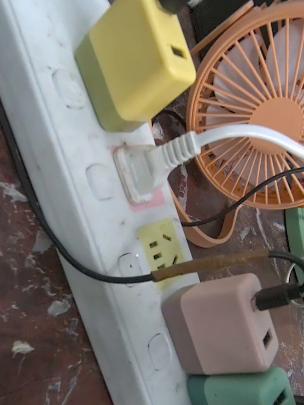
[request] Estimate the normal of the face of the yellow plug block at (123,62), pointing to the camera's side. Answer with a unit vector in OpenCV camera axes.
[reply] (-0.53, 0.15, -0.83)
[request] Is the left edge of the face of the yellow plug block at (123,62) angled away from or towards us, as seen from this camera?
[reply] Away
